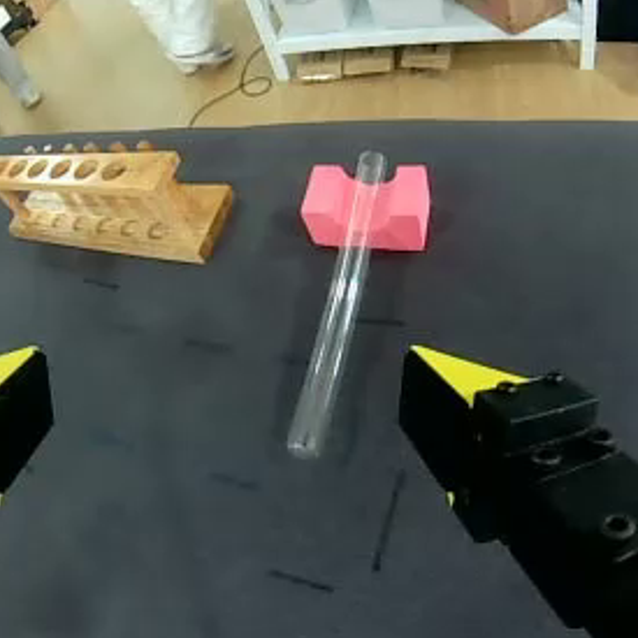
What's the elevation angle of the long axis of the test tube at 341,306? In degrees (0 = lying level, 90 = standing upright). 8°
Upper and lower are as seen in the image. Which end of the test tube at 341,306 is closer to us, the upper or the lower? the lower end
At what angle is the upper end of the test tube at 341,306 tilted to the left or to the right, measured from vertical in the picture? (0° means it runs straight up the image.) to the right by 13°
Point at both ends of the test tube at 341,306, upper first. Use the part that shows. 373,152 and 301,457
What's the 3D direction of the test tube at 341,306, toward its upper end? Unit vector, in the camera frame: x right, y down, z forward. x=0.23, y=-0.94, z=0.26
